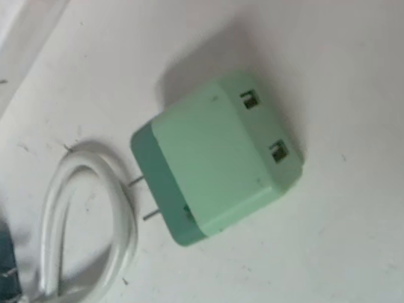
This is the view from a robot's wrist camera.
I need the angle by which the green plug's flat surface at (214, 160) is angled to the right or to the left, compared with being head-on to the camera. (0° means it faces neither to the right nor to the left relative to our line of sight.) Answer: to the left by 26 degrees
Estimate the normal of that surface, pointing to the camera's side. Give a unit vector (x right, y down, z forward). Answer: x=-0.44, y=0.24, z=-0.86
